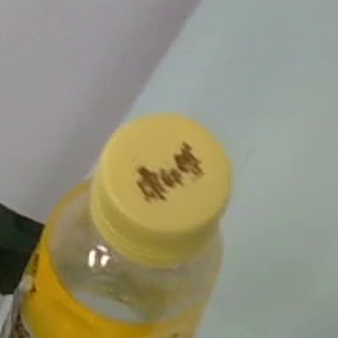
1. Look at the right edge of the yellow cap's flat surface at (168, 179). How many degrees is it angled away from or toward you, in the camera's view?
7° away.
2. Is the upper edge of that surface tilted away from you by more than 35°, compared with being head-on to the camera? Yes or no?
No.
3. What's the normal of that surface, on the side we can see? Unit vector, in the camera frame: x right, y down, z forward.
[0.11, -0.32, -0.94]
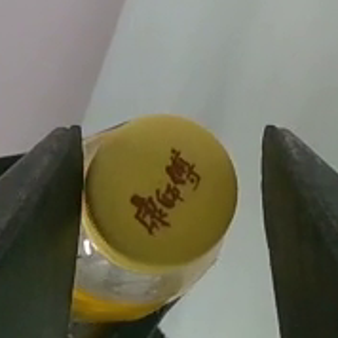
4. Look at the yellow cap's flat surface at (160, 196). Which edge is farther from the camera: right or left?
Right.
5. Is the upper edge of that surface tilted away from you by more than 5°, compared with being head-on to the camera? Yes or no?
Yes.
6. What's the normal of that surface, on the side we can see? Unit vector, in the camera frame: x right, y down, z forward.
[0.16, -0.26, -0.95]
